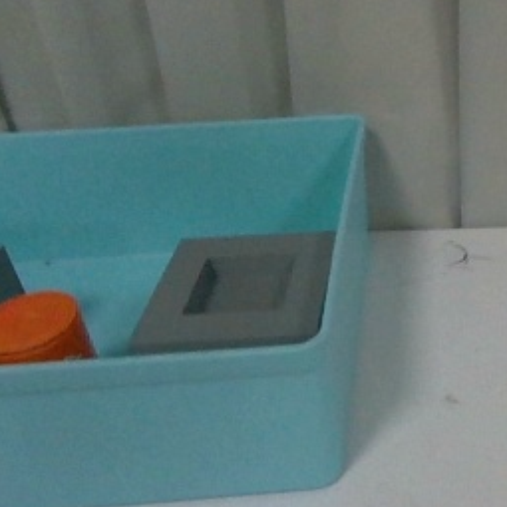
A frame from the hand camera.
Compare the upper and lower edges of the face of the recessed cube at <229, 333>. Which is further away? upper
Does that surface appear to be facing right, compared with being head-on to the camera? no
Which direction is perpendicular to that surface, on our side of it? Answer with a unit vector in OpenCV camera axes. x=-0.17, y=-0.82, z=-0.54
